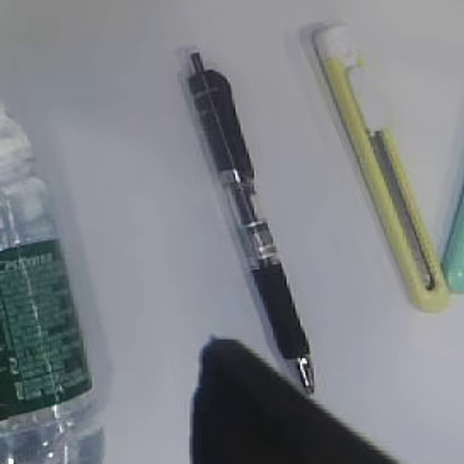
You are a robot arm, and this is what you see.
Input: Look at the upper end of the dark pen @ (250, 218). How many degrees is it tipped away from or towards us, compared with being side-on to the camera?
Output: 2° towards
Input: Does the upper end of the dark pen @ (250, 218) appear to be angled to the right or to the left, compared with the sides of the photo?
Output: left
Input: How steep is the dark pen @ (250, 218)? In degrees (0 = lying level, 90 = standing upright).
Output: 0°
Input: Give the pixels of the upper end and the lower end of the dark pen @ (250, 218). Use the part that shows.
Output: (197, 52) and (307, 394)
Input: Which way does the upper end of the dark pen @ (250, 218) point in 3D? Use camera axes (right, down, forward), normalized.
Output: x=-0.28, y=-0.96, z=-0.05
